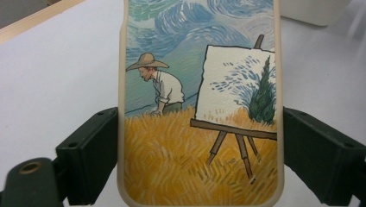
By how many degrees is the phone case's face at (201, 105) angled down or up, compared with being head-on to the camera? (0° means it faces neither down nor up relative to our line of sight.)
3 deg up

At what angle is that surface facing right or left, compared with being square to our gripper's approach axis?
1 deg left

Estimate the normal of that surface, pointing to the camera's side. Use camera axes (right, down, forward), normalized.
[-0.01, -0.06, -1.00]

